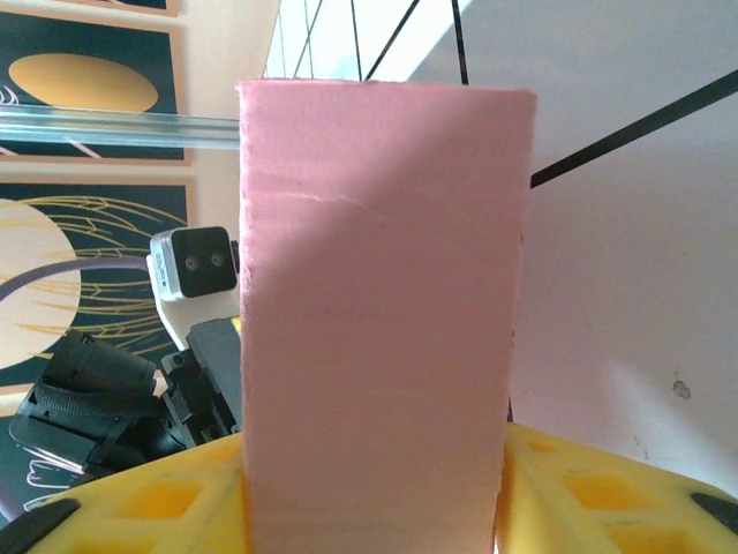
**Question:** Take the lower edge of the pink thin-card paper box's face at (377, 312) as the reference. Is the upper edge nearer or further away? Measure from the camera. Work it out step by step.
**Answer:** Normal (right, down, forward): (0.02, 0.17, -0.99)
Result: Nearer.

